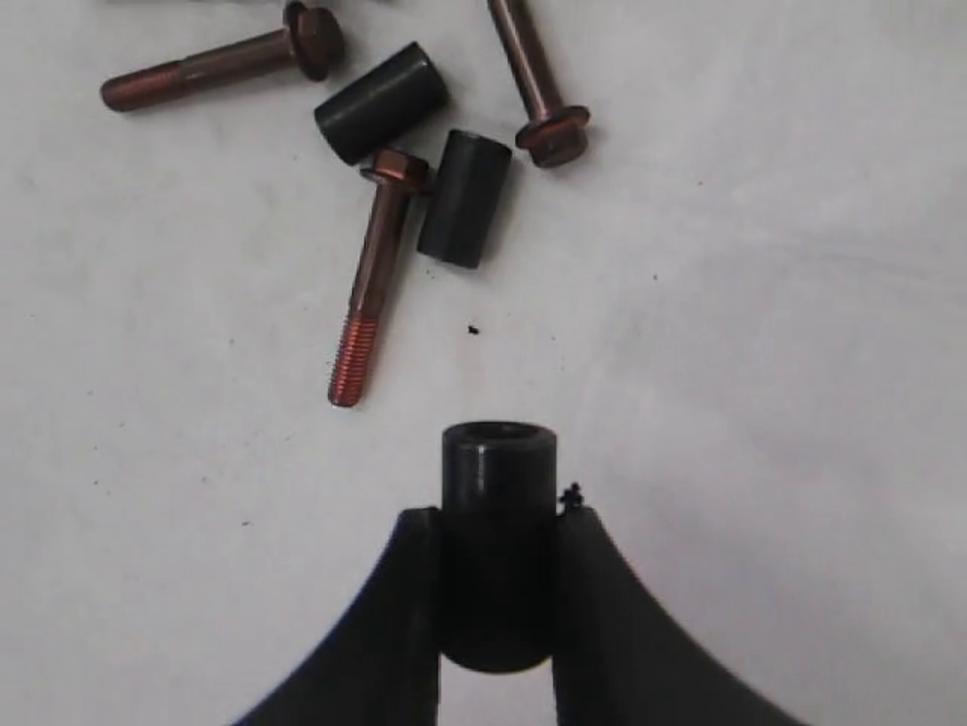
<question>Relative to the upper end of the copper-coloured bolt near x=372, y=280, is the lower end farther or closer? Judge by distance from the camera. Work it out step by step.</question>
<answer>Ends: lower x=342, y=407; upper x=403, y=153
Axis, upper to lower (right, down, forward): [-0.26, 0.94, 0.22]
Result: Farther</answer>
